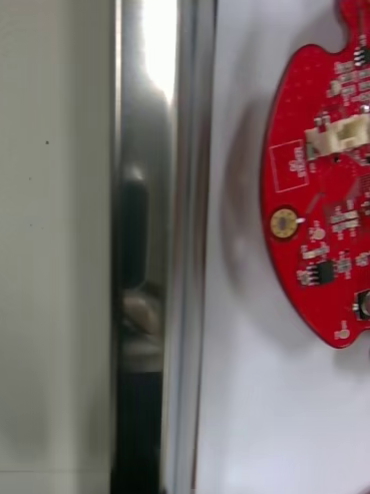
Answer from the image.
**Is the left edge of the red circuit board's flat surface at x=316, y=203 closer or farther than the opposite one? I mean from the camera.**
Closer.

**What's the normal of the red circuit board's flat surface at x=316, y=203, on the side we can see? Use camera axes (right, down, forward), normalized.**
x=0.29, y=0.06, z=-0.95

